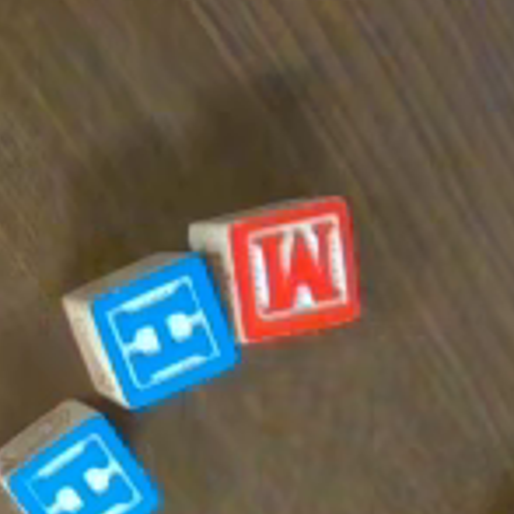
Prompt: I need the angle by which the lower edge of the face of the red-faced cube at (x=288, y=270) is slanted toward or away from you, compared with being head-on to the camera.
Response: away by 2 degrees

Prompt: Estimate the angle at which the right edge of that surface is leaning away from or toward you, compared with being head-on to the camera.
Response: away by 22 degrees

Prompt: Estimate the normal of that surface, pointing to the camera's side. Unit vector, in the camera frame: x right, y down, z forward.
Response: (0.36, 0.02, -0.93)

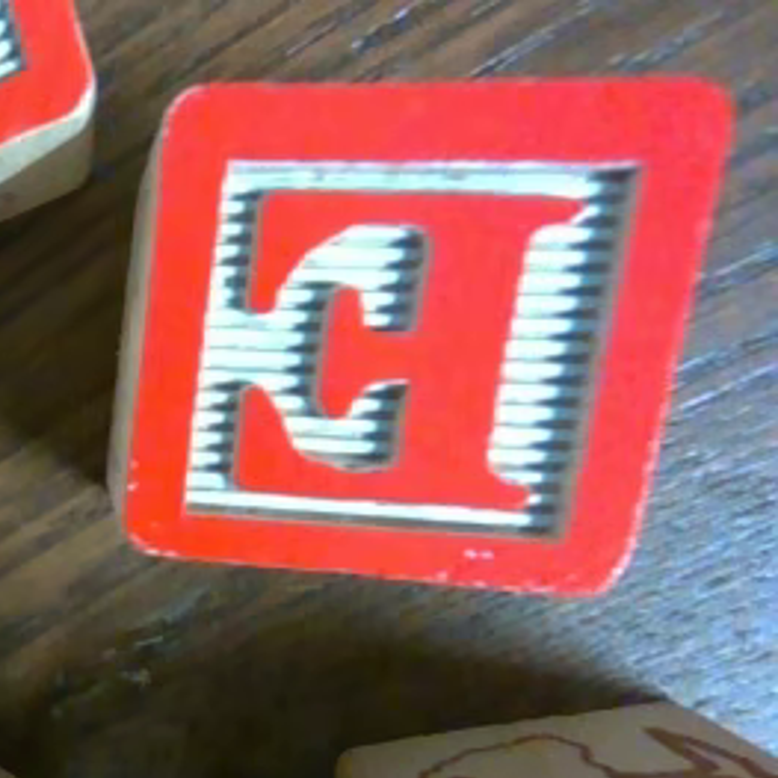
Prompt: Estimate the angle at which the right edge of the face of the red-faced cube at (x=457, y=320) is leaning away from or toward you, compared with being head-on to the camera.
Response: away by 20 degrees

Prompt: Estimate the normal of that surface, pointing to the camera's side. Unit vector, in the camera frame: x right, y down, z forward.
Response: (0.29, 0.05, -0.96)

